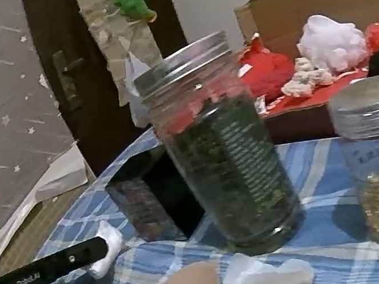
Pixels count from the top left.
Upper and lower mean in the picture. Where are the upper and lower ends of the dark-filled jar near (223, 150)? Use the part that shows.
(179, 50) and (277, 247)

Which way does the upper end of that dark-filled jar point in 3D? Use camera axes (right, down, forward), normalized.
[-0.49, -0.85, -0.21]

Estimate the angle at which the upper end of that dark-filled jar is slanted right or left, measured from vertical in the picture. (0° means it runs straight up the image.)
Left by 26°.

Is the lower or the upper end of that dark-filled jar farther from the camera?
Lower.

